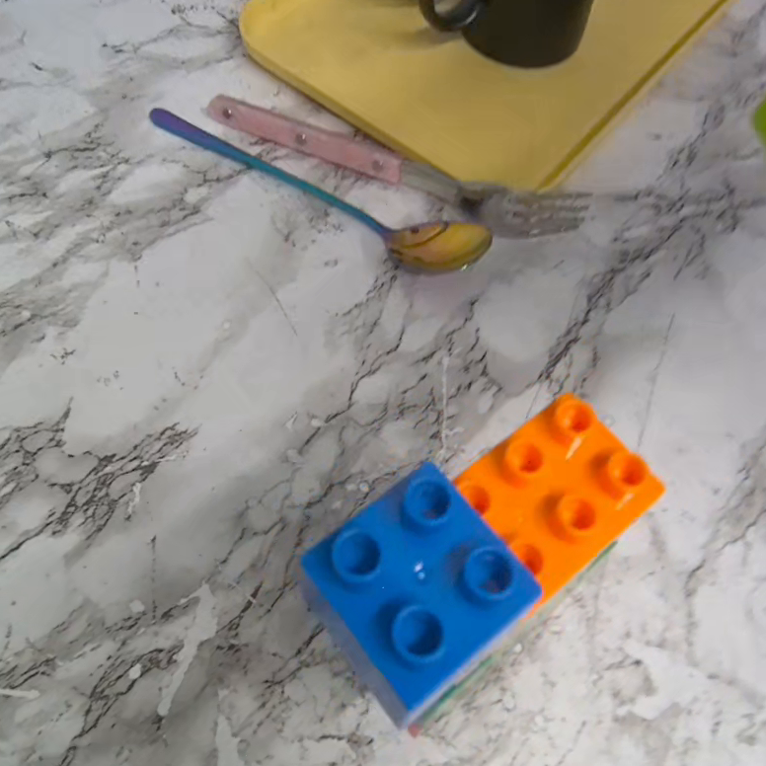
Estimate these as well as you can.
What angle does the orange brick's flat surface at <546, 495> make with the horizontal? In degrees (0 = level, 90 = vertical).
4°
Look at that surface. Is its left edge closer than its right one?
Yep
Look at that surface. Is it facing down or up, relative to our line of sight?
Up
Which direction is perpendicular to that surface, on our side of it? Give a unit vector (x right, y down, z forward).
(0.17, -0.54, -0.83)
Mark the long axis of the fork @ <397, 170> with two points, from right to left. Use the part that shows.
<579, 235> and <208, 102>
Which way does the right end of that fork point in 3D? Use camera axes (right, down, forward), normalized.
(0.94, 0.33, -0.09)
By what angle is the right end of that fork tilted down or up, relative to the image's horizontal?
Down by 20°
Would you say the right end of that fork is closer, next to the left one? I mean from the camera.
Yep
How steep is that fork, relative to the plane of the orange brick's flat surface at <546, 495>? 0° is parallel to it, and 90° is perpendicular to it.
3°
